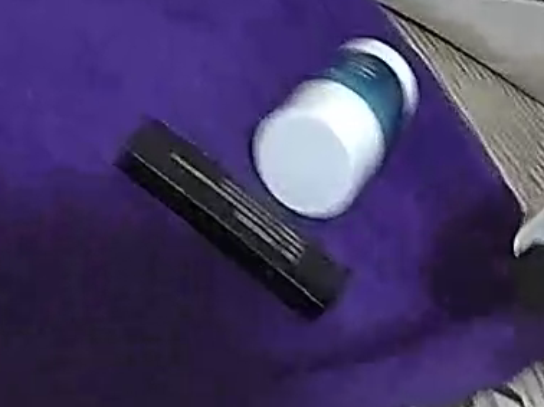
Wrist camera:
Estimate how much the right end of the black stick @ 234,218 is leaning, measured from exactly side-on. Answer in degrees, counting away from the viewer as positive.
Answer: 5
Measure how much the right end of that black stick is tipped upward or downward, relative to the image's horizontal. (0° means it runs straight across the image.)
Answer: 40 deg downward
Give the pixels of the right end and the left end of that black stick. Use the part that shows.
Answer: 334,304 and 131,135
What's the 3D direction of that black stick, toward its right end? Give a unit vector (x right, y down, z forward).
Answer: [0.78, 0.62, 0.11]
